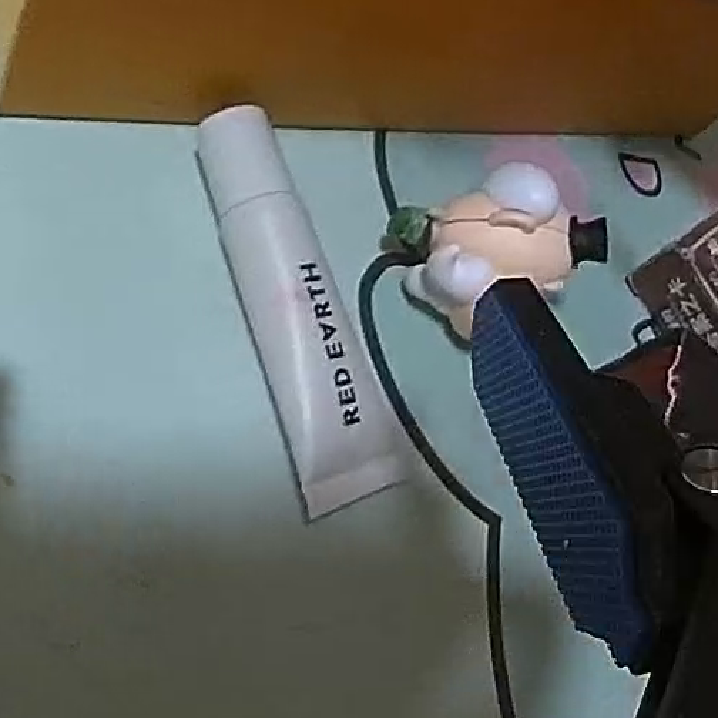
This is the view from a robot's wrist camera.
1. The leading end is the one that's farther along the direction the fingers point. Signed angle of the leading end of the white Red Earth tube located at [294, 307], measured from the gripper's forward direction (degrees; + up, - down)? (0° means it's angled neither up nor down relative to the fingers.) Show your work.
Ends: upper [226, 108]; lower [361, 504]
Axis, lower to upper (right, down, forward): [-0.34, -0.94, 0.08]
Fingers: [-0.15, -0.56, 0.81]
Result: 47
